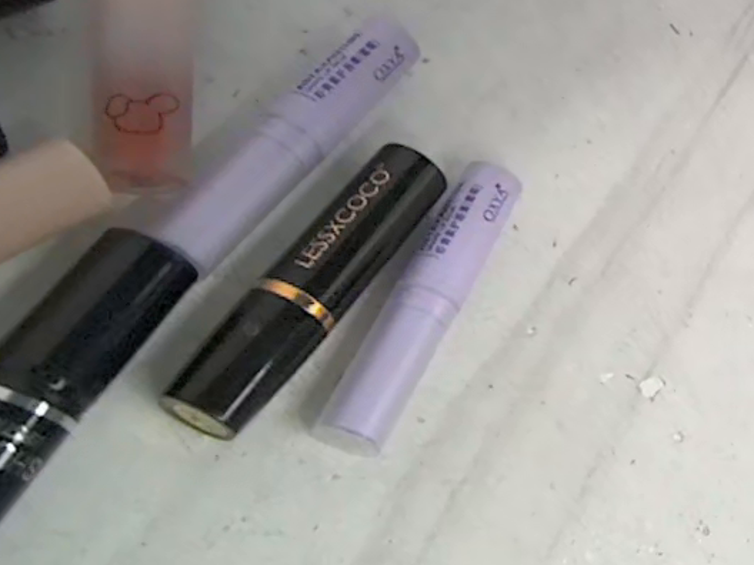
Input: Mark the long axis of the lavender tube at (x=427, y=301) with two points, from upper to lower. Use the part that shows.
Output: (x=504, y=170) and (x=342, y=447)
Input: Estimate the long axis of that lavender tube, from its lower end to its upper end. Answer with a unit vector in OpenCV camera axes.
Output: x=0.46, y=-0.83, z=0.31
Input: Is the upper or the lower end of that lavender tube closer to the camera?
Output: the lower end
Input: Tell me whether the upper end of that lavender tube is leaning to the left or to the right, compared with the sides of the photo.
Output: to the right
